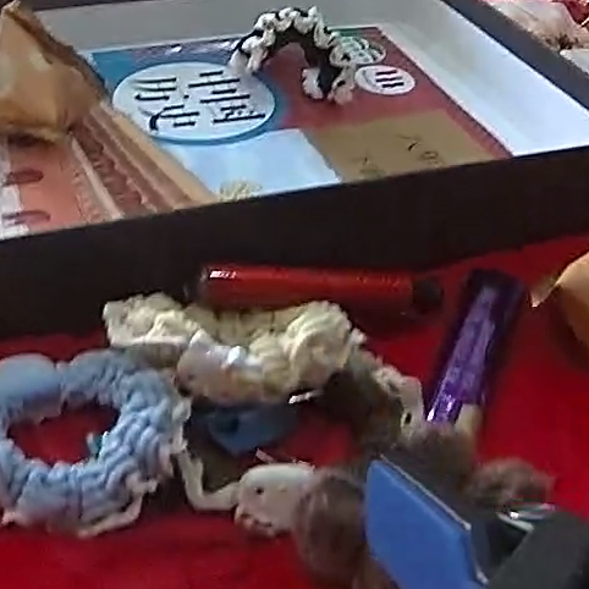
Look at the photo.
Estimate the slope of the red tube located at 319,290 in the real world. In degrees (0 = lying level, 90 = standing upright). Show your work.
Ends: right 443,298; left 196,282
Axis, left to right (right, down, forward): x=0.92, y=0.06, z=0.38
Up: x=0.09, y=-0.77, z=-0.64
Result: 12°.

